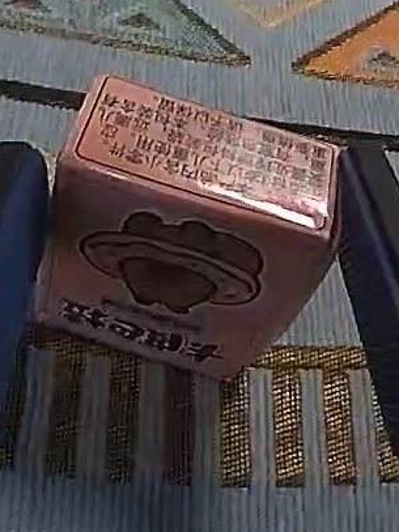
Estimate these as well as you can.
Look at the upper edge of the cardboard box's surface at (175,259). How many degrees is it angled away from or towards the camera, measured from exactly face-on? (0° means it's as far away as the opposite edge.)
Towards by 58°
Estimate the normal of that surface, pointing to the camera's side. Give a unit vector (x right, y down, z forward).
(-0.19, 0.83, -0.52)
